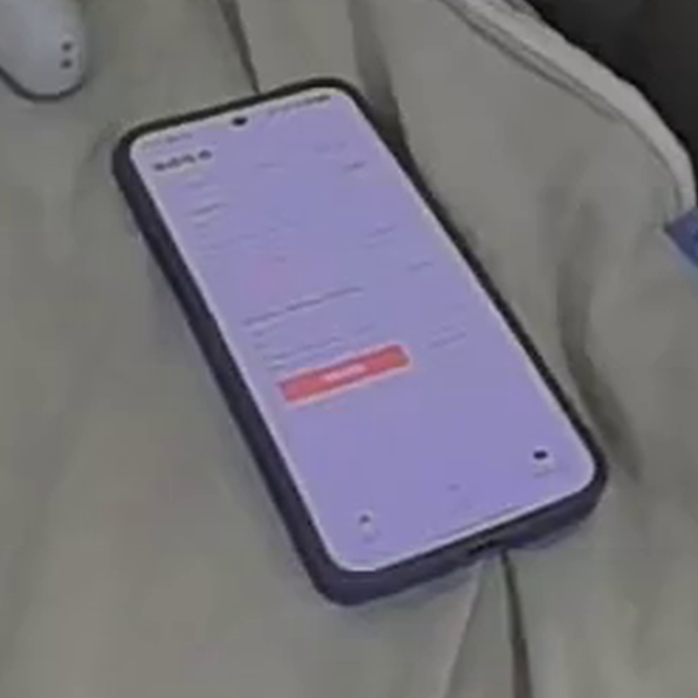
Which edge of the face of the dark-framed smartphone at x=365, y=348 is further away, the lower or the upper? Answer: The upper edge.
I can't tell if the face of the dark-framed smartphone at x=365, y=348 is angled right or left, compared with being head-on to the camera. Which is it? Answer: Right.
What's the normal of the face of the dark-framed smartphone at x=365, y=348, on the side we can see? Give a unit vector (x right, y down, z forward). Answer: x=0.16, y=-0.64, z=-0.75
